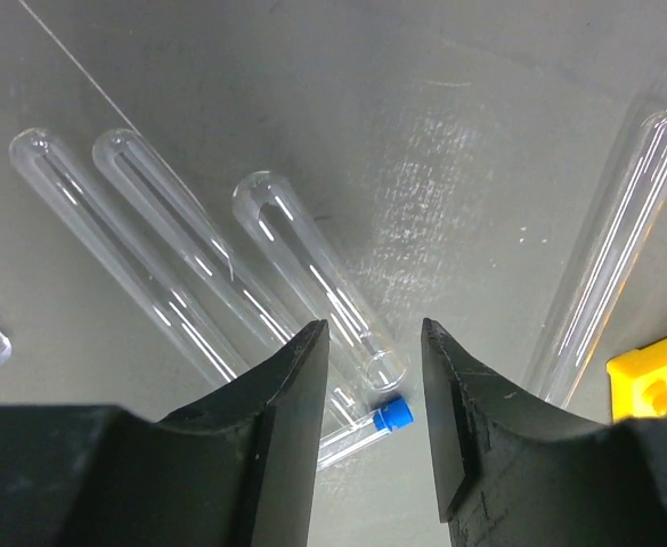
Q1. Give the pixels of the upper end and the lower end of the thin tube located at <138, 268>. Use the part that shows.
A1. <20, 133> and <234, 380>

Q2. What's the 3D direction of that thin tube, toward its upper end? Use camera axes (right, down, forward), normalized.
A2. (-0.40, -0.74, -0.53)

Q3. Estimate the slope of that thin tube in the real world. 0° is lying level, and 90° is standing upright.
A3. 0°.

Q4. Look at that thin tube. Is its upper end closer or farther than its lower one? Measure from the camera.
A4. Closer.

